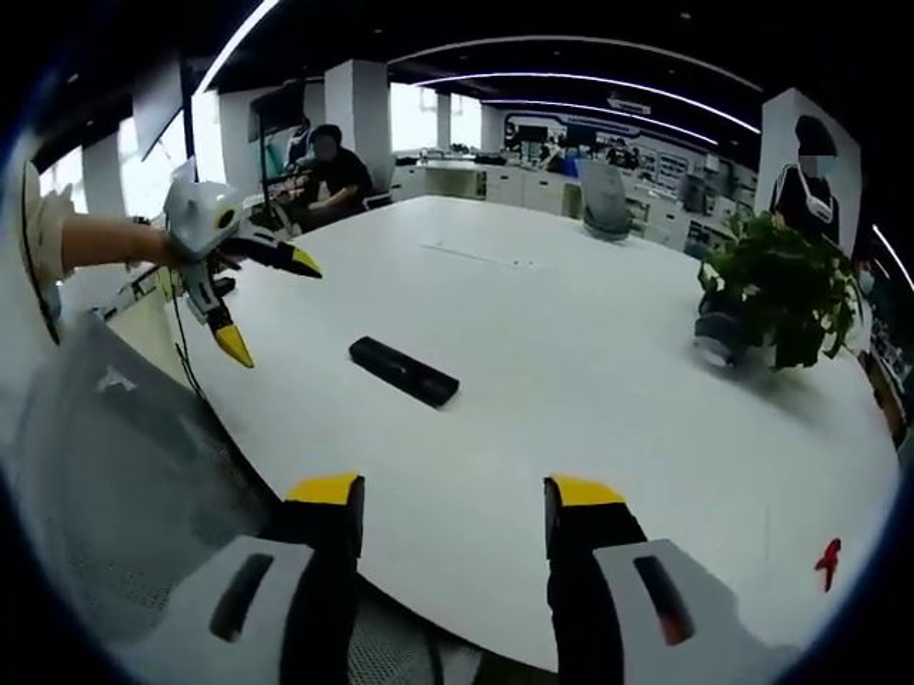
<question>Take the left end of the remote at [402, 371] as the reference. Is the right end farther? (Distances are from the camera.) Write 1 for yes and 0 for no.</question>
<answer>0</answer>
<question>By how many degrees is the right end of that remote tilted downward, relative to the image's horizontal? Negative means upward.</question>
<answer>28</answer>
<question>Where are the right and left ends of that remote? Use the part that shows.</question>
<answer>[453, 398] and [351, 344]</answer>
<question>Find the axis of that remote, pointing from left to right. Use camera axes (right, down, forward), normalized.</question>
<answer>(0.83, 0.35, -0.43)</answer>
